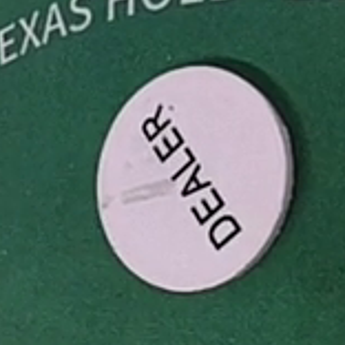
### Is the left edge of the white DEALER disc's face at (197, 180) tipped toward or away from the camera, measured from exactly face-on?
away

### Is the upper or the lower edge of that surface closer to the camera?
lower

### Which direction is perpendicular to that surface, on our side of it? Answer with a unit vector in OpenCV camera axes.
[-0.56, -0.13, -0.82]

